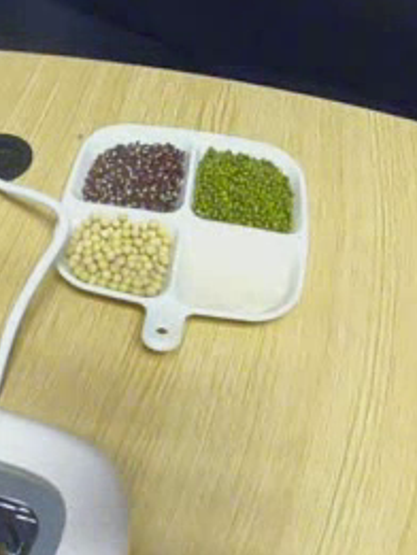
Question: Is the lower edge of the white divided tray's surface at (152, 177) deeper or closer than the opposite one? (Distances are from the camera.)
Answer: Closer

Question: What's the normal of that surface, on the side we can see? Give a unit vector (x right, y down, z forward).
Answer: x=0.07, y=-0.57, z=-0.82

